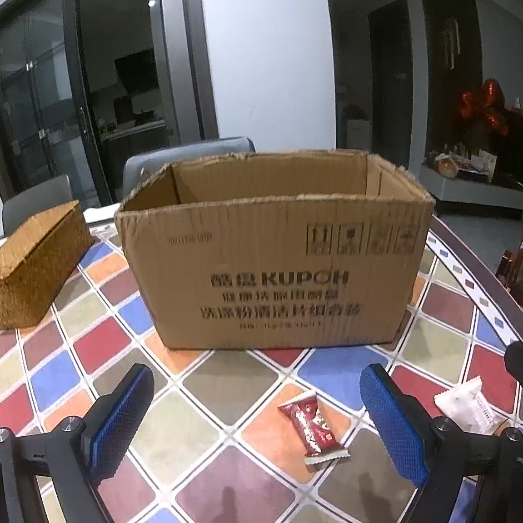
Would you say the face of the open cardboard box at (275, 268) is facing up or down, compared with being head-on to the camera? down
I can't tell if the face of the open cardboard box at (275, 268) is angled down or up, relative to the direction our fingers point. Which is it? down
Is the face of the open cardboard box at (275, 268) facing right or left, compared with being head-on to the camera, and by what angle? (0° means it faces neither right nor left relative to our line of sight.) 0°
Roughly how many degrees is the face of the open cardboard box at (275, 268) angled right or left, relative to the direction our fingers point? 3° left
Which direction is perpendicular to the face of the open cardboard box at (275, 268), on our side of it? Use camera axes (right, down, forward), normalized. (-0.03, 0.58, -0.82)
